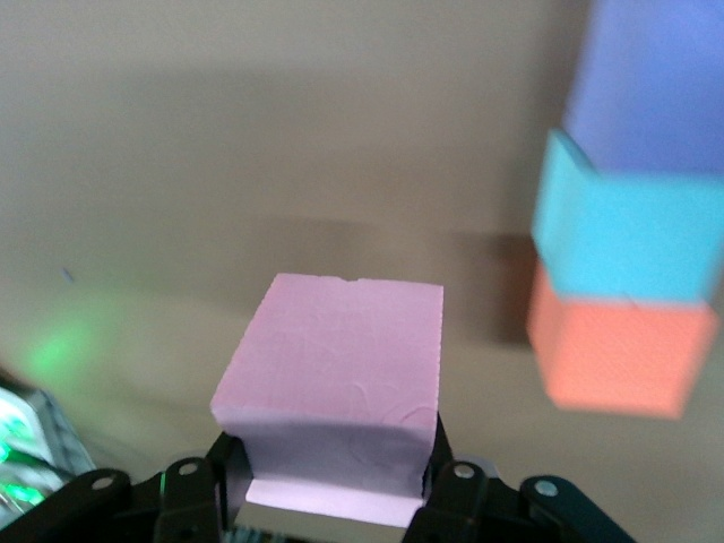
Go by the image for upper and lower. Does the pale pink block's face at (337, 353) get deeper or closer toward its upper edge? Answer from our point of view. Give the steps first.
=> Normal (right, down, forward): (0.01, -0.80, -0.60)
Result: deeper
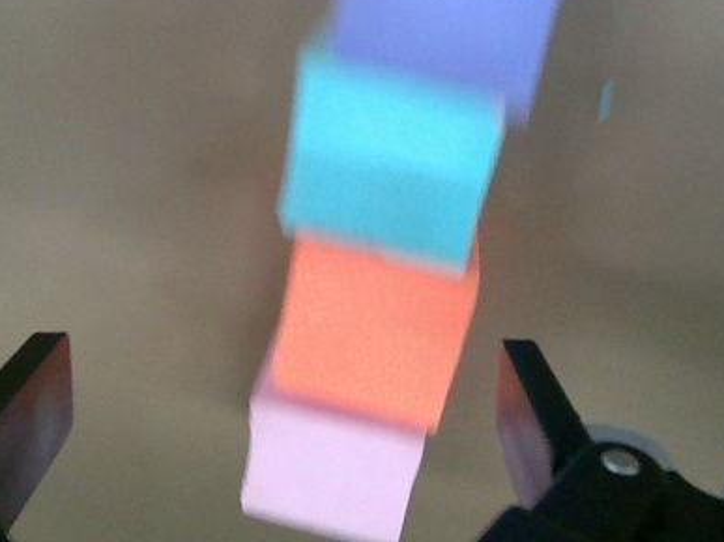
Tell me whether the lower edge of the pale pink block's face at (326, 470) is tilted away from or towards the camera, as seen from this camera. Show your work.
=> Normal (right, down, forward): (-0.13, 0.53, -0.84)
Result: away from the camera
